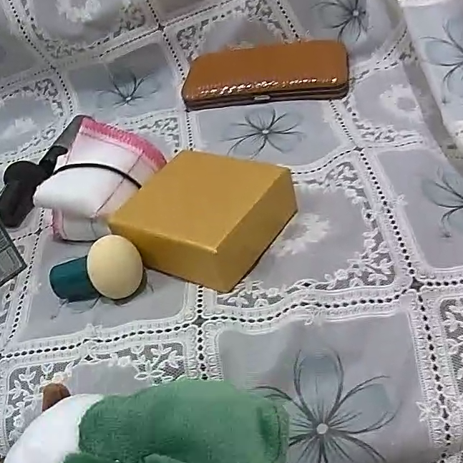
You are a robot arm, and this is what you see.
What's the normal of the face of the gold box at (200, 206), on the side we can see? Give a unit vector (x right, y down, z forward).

(-0.20, -0.74, -0.64)

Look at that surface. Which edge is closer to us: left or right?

Right

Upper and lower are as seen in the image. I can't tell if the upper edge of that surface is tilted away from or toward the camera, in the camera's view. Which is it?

Away

